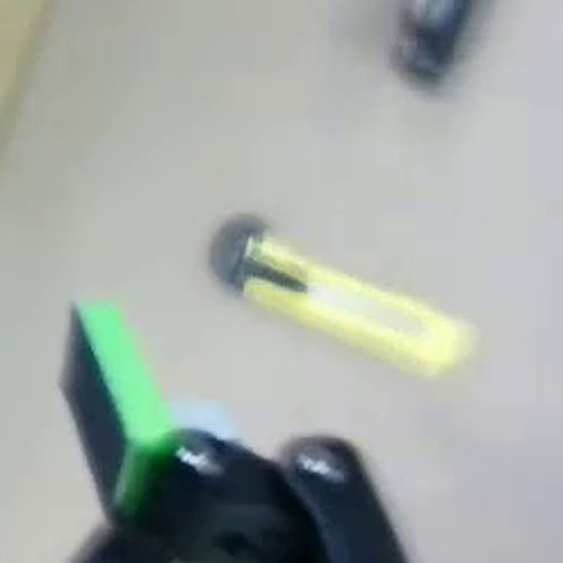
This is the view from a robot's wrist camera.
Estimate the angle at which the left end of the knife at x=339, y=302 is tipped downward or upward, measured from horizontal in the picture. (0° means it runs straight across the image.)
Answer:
Upward by 25 degrees.
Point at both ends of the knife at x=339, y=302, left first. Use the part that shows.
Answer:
x=210, y=243 and x=466, y=361
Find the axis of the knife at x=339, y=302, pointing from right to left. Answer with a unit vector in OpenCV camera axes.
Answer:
(-0.90, -0.41, 0.13)
